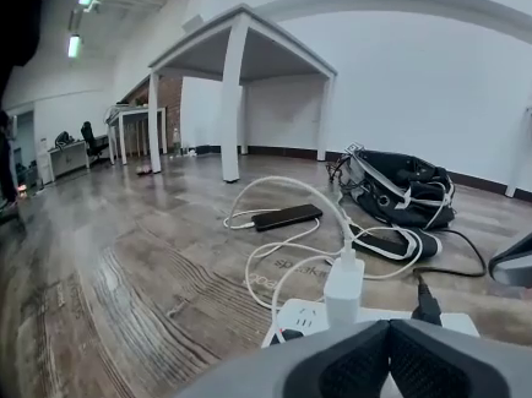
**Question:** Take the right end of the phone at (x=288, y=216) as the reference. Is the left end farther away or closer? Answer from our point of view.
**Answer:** closer

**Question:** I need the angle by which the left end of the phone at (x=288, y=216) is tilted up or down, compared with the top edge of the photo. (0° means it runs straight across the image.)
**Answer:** 11 degrees down

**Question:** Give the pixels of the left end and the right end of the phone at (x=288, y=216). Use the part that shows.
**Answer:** (x=252, y=224) and (x=322, y=210)

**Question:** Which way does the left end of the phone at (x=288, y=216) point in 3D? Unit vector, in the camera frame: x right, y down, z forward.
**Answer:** x=-0.98, y=0.16, z=-0.12

